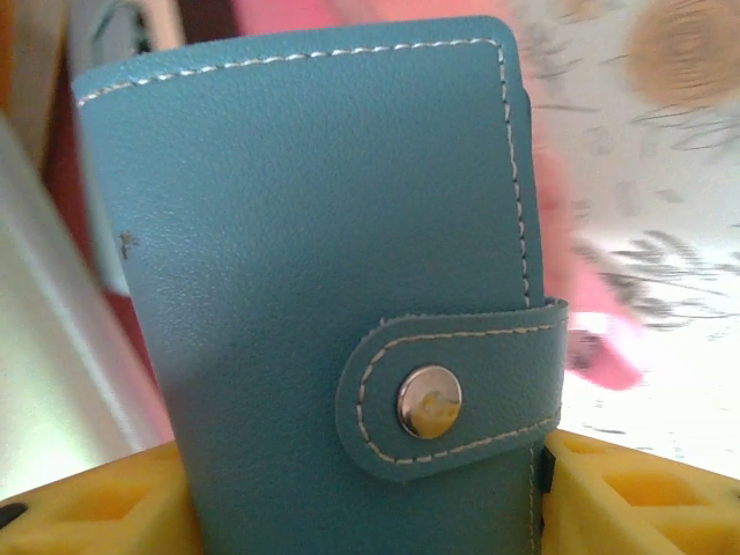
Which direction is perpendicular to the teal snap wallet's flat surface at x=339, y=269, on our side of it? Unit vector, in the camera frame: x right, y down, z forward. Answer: (0.18, 0.11, -0.98)
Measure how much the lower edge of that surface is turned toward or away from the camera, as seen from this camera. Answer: away from the camera by 5 degrees
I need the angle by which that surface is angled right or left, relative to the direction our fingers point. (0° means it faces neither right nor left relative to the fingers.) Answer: right by 11 degrees
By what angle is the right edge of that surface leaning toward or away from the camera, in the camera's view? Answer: away from the camera by 7 degrees
